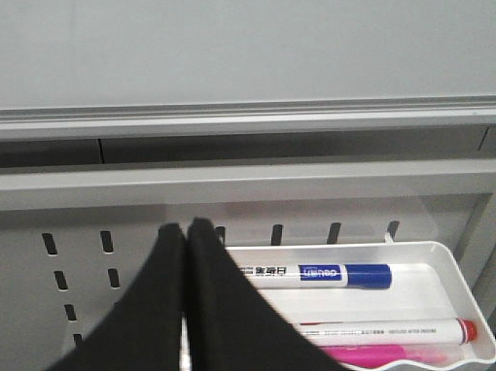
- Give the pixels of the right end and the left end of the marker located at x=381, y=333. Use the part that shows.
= x=476, y=330 and x=296, y=335
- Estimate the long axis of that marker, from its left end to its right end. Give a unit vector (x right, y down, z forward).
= (0.99, -0.03, 0.12)
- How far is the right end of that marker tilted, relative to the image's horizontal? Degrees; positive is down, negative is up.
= -2
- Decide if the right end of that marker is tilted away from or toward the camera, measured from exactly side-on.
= away
